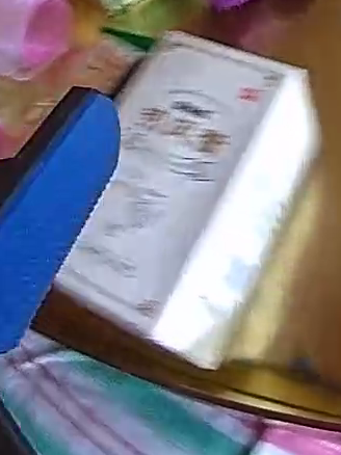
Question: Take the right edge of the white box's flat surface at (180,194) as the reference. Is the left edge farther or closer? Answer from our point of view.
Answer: farther

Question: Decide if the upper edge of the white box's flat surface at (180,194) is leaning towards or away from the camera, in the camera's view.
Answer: away from the camera

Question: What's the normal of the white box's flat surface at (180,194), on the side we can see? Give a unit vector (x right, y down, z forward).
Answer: [-0.30, -0.36, -0.88]

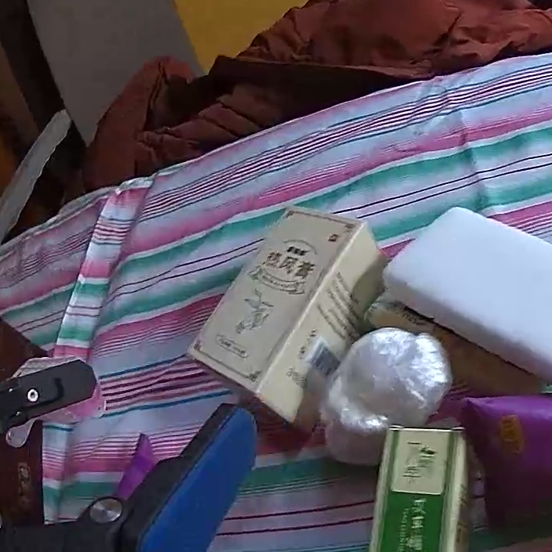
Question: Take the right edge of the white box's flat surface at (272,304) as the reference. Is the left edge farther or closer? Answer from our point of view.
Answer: farther

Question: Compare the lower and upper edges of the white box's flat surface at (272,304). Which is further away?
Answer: the upper edge

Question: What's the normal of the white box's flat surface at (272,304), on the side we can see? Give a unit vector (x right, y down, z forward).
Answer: [-0.49, -0.57, -0.66]

